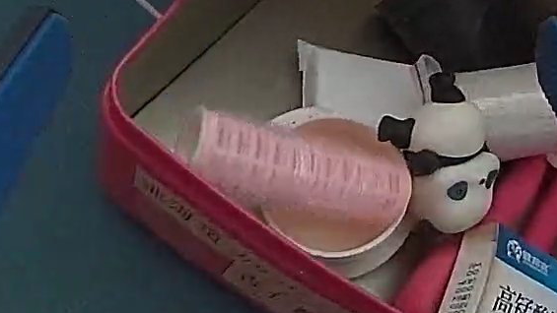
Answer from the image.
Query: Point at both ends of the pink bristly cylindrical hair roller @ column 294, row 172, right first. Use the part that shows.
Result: column 410, row 197 and column 181, row 140
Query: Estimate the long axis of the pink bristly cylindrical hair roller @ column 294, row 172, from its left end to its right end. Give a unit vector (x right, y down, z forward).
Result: (0.88, 0.25, 0.40)
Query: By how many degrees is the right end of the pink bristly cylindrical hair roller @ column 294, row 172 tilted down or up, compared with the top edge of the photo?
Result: 14° down
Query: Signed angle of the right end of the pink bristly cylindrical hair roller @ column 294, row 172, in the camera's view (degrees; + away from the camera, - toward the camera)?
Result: 26
